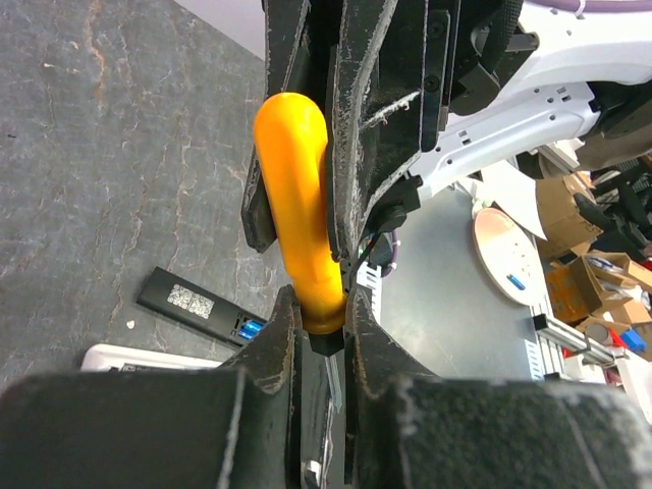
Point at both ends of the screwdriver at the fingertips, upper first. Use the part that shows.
column 281, row 93 and column 339, row 410
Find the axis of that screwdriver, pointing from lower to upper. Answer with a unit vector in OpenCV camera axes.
(-0.13, -0.82, -0.56)
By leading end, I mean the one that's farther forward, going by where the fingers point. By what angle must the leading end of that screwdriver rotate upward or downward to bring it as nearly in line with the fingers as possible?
Turn it 75 degrees down.
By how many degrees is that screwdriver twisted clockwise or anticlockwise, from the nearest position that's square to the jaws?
7 degrees anticlockwise.
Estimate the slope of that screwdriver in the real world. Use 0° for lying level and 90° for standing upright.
43 degrees.
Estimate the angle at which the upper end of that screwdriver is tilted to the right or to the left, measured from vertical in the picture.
10 degrees left.
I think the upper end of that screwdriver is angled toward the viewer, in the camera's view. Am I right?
Yes.
